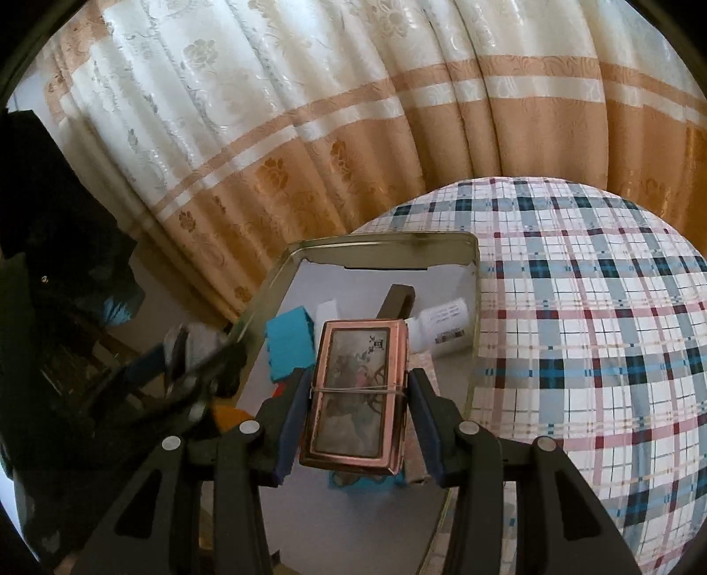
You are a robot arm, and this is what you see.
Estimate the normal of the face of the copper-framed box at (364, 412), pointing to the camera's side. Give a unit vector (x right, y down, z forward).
(-0.15, -0.67, -0.73)
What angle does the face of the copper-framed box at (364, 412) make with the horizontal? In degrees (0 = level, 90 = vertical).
15°
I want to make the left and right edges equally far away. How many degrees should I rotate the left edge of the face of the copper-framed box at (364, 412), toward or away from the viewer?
turn it toward the viewer by 7°
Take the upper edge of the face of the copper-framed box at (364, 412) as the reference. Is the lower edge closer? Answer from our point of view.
yes
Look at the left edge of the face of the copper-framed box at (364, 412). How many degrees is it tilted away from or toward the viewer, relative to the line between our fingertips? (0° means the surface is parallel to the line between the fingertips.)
away from the viewer by 8°
